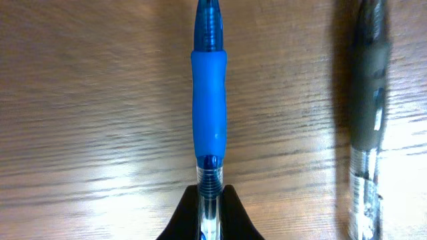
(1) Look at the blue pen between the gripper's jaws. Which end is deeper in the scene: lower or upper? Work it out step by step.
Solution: Ends: upper (208,0); lower (210,239)
Axis, lower to upper (right, down, forward): (0.00, -0.97, -0.24)
Result: Lower.
